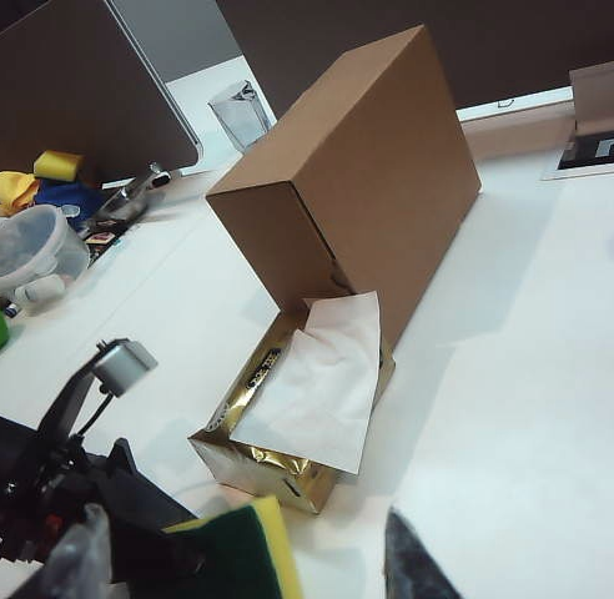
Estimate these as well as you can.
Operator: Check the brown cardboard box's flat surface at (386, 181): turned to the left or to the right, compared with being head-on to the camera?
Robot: To the right
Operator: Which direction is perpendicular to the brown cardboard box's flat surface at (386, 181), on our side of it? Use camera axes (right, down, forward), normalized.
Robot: [0.75, 0.02, -0.66]
